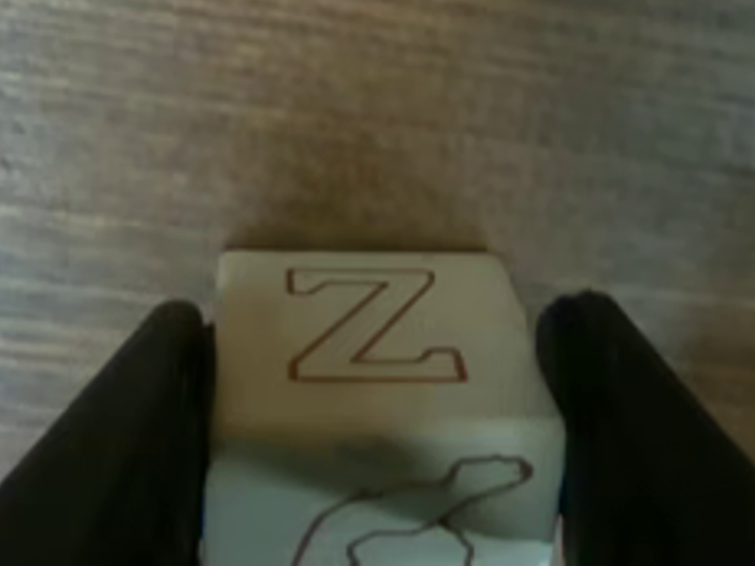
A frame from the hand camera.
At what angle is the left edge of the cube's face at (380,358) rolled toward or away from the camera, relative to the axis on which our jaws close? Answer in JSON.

{"direction": "toward", "degrees": 2}

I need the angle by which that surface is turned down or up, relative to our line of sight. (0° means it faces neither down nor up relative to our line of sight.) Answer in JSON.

{"direction": "up", "degrees": 59}

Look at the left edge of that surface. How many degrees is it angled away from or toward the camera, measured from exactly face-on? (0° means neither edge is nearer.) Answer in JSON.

{"direction": "toward", "degrees": 5}

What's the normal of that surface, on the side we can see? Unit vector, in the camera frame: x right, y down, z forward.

(0.04, -0.89, -0.45)

